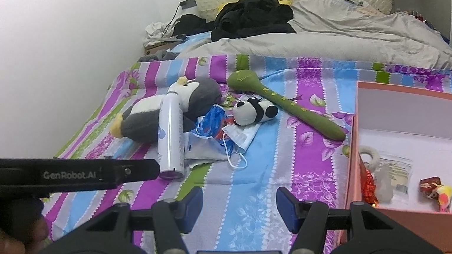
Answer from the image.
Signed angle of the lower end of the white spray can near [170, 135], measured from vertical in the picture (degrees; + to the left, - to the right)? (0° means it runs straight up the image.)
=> 0
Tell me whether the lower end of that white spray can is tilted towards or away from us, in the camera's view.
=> towards
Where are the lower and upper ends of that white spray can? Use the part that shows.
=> [171, 179] and [172, 91]
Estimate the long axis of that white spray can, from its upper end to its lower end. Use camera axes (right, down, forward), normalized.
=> x=0.12, y=0.83, z=-0.54
